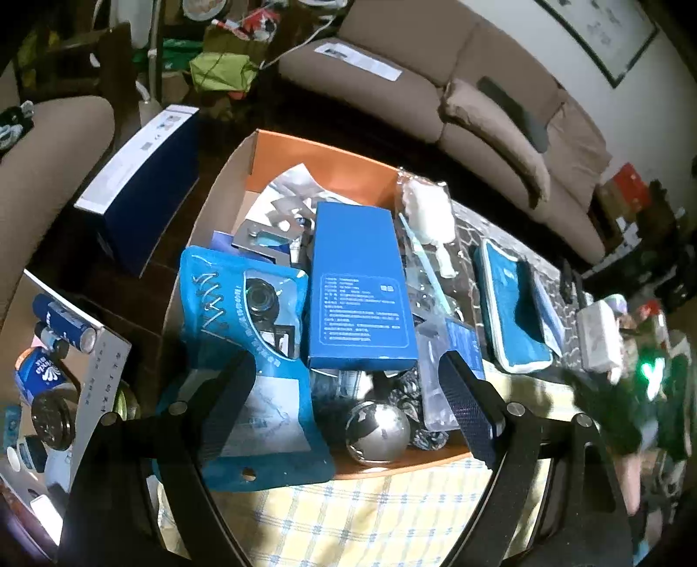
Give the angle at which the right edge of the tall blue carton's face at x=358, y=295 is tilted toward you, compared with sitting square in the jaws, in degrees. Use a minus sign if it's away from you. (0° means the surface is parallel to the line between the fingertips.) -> -5
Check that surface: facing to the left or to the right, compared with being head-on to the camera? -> Right
